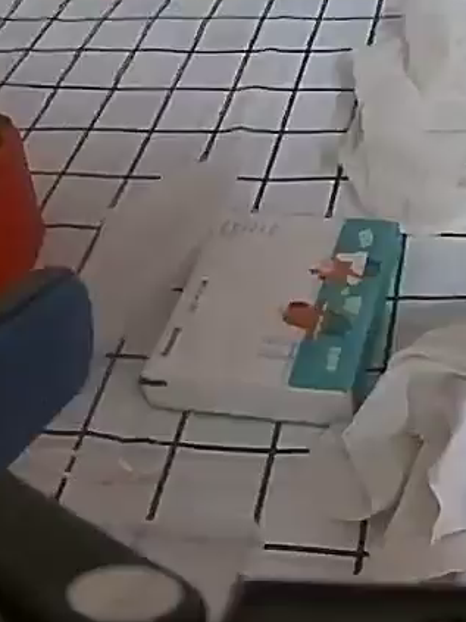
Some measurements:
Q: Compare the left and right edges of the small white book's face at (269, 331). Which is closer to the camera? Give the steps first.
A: Normal (right, down, forward): [-0.14, -0.77, -0.63]
Result: Right
